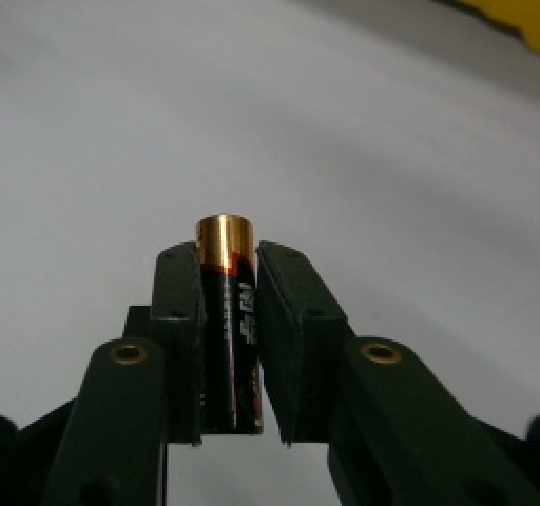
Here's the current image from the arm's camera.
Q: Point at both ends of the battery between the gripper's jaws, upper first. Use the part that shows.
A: (225, 215) and (235, 433)
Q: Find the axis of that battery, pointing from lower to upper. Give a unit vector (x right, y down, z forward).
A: [-0.08, -0.91, 0.41]
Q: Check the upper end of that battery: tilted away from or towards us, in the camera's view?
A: away
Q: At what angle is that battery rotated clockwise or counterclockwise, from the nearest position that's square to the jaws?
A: CCW by 1 degree
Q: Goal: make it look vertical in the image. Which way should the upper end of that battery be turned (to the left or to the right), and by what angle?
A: turn it right by 3 degrees
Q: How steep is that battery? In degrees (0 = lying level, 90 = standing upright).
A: 6 degrees
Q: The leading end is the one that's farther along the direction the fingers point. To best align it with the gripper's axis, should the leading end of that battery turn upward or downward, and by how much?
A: turn it down by 47 degrees
